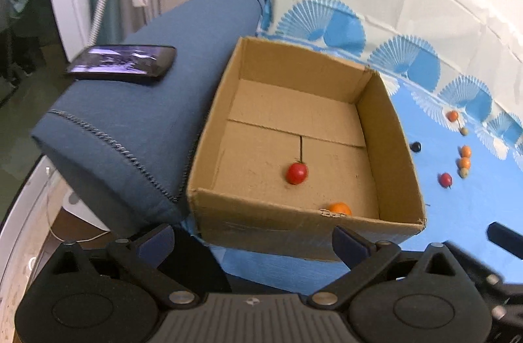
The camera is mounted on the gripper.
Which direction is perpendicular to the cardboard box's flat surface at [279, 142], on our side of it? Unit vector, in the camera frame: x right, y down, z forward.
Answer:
x=0.15, y=-0.54, z=-0.83
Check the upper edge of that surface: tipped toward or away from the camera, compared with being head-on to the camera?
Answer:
away from the camera
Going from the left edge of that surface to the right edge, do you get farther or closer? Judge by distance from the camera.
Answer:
farther
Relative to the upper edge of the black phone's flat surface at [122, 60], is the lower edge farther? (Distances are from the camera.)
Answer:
no
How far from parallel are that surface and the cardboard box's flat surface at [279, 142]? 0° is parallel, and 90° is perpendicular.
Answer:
4°
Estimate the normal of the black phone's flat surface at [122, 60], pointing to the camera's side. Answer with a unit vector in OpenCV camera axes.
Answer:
x=0.21, y=-0.51, z=-0.83
